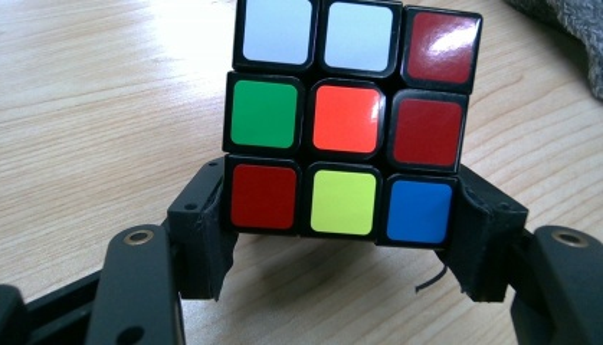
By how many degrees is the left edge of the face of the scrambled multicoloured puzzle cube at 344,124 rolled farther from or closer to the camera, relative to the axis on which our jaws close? Farther by 1°.
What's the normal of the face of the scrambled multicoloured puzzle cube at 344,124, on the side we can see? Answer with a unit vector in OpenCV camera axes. x=-0.01, y=0.09, z=-1.00
